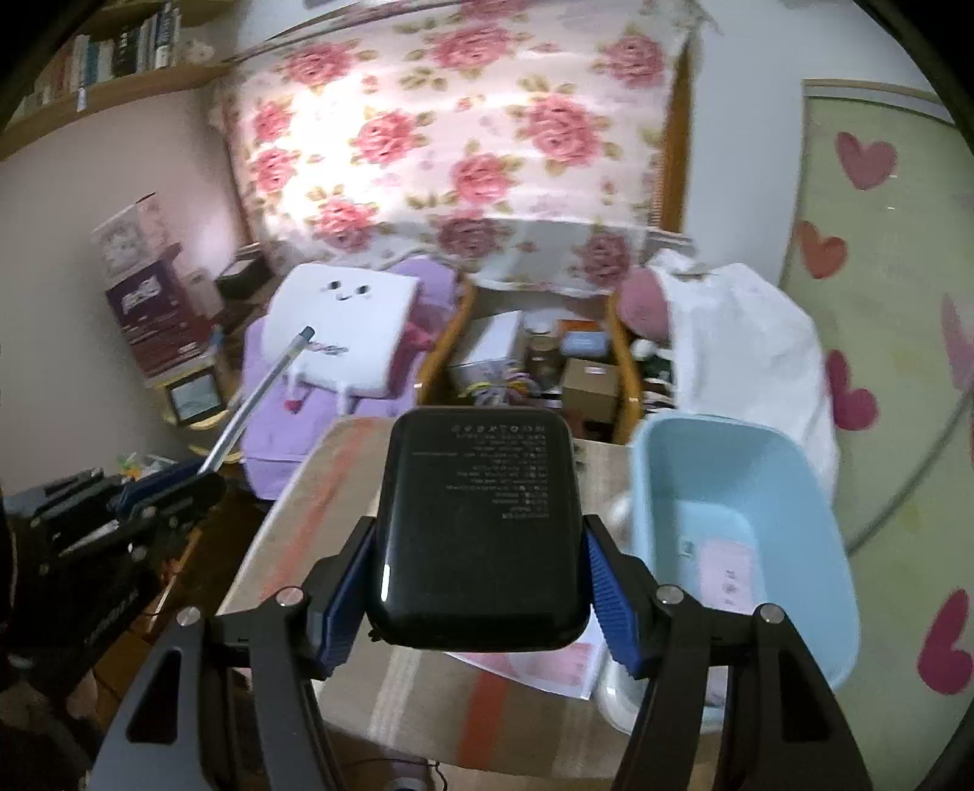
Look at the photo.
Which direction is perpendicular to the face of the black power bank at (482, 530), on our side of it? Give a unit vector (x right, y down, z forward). x=-0.01, y=-0.59, z=-0.81
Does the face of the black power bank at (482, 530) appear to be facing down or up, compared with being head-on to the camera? Up.
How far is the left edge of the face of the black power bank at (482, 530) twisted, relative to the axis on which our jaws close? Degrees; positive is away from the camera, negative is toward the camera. 2
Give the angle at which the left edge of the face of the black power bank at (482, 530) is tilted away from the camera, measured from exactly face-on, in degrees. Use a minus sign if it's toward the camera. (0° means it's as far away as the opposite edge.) 1
